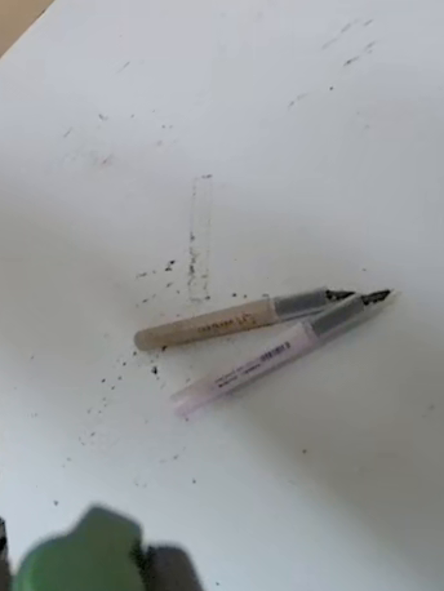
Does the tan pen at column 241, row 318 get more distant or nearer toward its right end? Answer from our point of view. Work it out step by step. Ends: right column 352, row 292; left column 134, row 342
Axis, left to right (right, down, forward): (0.91, -0.22, -0.35)
Result: nearer
